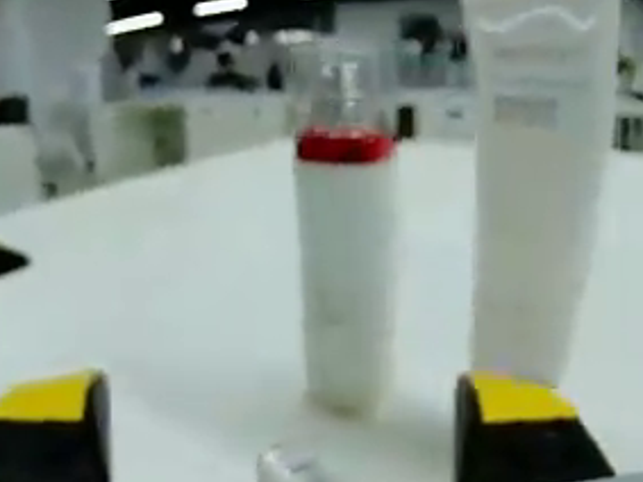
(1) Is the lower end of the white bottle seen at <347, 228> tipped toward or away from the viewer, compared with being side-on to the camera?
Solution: Away from the viewer
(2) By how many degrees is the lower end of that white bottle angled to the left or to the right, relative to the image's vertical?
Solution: To the right by 2 degrees
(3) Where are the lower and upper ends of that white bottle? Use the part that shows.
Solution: <351, 415> and <338, 41>
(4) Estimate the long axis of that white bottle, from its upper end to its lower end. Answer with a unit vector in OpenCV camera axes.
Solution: [0.05, 0.95, 0.30]
